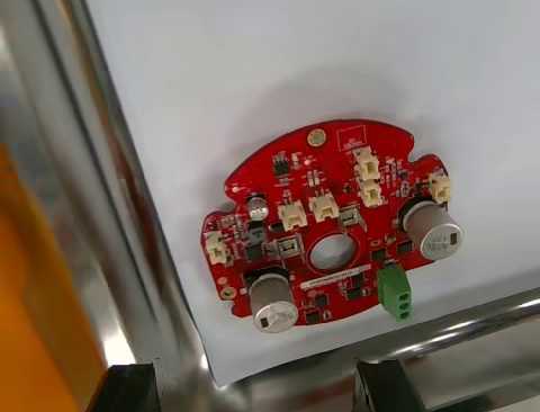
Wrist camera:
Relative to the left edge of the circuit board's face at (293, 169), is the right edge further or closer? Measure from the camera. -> Further.
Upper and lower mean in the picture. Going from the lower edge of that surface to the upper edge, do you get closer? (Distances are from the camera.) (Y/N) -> Y
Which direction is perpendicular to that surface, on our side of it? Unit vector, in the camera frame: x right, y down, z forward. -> x=0.19, y=0.55, z=-0.81
